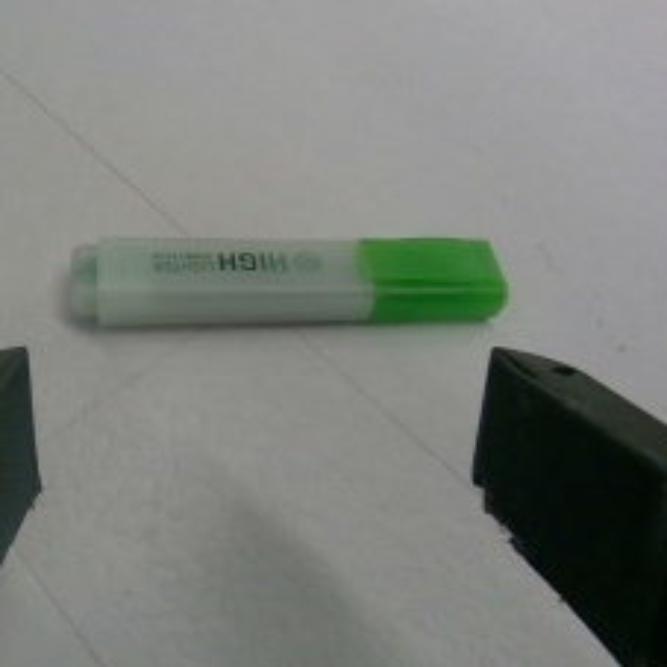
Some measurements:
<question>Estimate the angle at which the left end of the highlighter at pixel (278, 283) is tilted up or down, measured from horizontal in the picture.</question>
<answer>0 degrees.</answer>
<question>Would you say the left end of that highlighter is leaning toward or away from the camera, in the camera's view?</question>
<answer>Toward the camera.</answer>
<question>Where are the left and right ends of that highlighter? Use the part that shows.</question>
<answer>(65, 285) and (507, 282)</answer>
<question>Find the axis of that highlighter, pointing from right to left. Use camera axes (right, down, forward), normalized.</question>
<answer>[-0.95, 0.01, -0.30]</answer>
